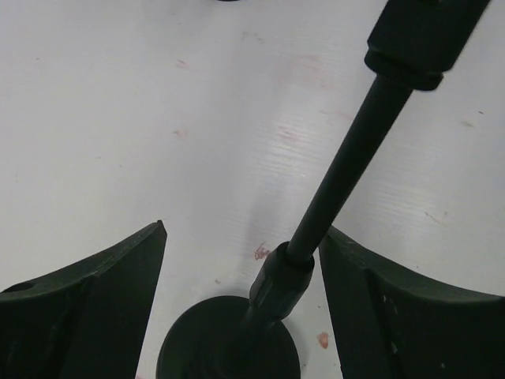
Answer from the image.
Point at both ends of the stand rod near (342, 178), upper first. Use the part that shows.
(396, 82) and (292, 263)

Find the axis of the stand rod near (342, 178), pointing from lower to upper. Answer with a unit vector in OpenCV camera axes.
x=0.24, y=-0.72, z=-0.65

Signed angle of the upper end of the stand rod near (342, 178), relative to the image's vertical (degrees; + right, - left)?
30

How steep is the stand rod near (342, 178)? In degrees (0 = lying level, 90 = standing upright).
49°

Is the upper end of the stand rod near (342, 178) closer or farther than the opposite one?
Closer

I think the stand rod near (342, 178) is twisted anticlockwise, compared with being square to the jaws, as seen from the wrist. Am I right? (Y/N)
N

